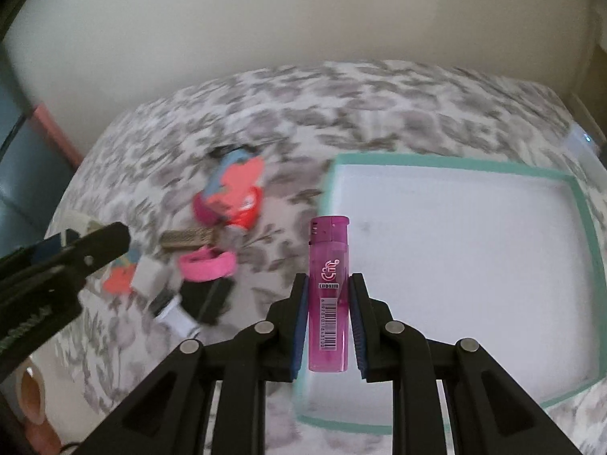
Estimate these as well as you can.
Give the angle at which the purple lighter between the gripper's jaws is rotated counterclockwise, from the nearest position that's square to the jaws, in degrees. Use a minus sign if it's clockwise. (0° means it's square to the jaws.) 0
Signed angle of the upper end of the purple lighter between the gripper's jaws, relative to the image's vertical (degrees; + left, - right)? 0
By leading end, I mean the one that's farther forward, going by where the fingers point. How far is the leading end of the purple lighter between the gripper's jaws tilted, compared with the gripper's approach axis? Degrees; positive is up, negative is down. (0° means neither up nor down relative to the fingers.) 57
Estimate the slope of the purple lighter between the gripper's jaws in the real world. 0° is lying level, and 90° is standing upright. 11 deg
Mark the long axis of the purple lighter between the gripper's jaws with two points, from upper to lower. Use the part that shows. (328,215) and (328,372)
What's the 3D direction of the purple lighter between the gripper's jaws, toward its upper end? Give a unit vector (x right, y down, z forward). (0.03, -0.96, 0.27)
